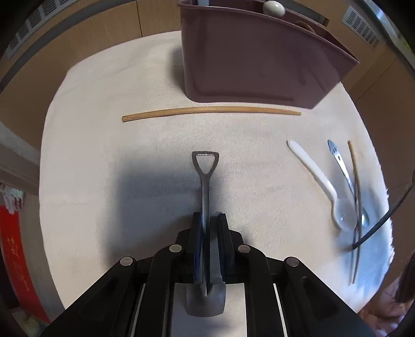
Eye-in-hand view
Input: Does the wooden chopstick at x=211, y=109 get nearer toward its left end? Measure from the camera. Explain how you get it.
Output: Ends: left x=121, y=119; right x=301, y=113
Axis, right to left (right, down, forward): x=-0.99, y=0.09, z=-0.13
Result: Yes.
